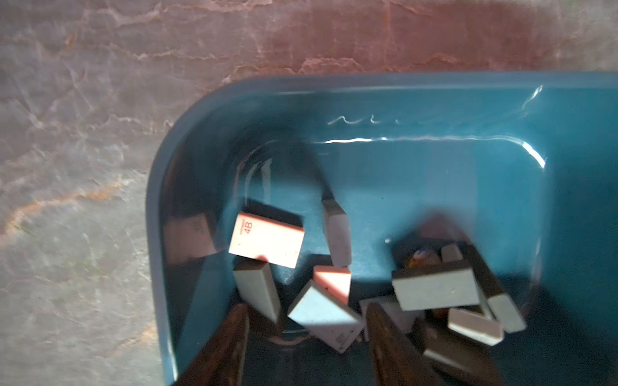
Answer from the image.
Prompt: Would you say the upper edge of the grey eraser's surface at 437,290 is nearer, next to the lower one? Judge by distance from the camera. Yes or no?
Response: yes

